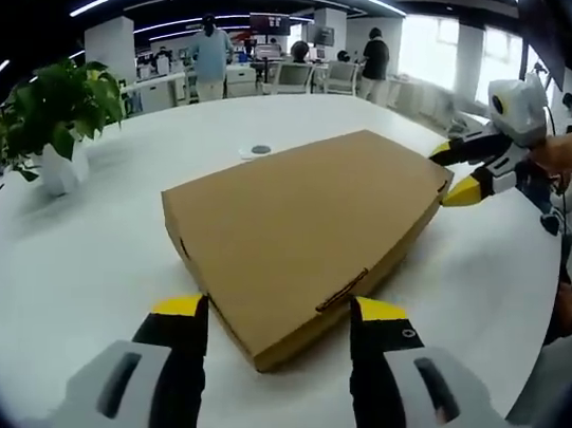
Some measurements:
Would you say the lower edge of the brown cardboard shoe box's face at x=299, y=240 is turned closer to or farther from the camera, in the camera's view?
Closer.

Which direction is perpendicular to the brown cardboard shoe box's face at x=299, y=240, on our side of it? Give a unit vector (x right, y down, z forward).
(0.07, -0.75, -0.66)

